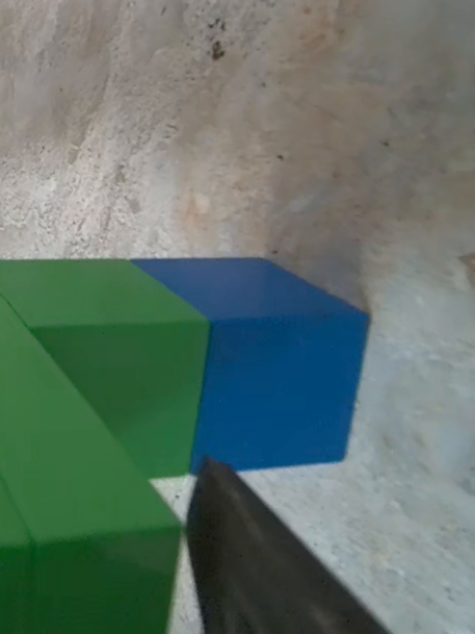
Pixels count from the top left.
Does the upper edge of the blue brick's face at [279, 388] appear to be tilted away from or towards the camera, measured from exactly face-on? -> Towards.
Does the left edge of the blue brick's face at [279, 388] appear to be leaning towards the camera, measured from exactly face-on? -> Yep.
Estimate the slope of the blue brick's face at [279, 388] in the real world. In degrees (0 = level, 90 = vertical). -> 85 degrees.
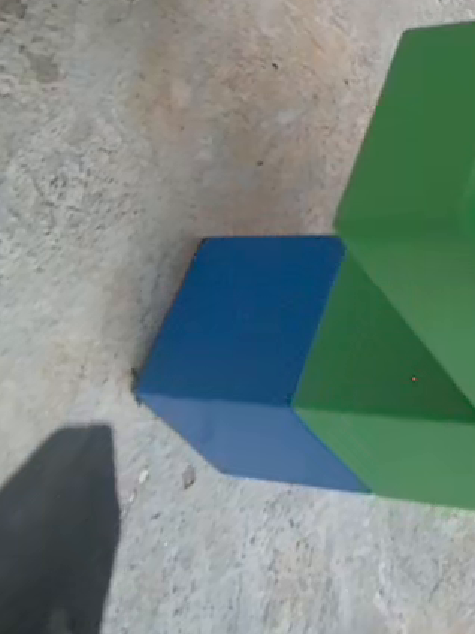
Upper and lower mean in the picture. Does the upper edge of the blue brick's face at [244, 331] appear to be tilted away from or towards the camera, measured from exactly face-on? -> Away.
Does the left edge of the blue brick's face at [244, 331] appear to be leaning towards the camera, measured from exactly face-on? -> Nope.
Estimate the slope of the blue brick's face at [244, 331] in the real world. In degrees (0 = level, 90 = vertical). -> 90 degrees.
